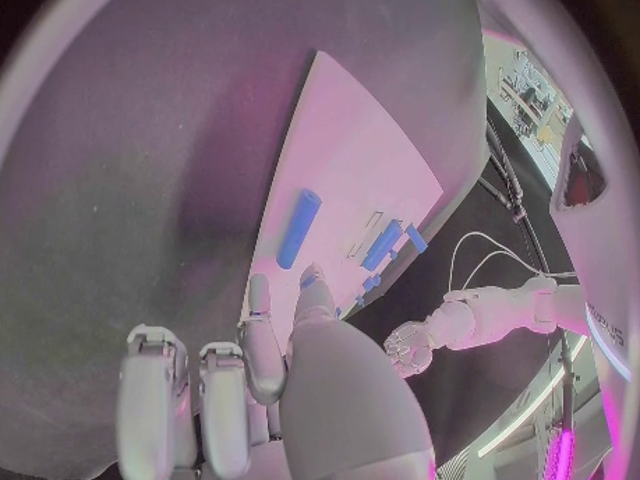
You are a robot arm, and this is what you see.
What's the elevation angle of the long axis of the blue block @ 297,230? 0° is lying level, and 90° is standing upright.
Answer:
2°
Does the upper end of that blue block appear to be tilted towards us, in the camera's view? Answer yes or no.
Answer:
yes
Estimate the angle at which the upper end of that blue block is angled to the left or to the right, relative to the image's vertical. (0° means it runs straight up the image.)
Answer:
23° to the right
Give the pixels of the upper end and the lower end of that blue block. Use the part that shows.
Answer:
313,192 and 282,267
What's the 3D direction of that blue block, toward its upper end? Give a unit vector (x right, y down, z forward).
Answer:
(0.48, -0.75, -0.45)
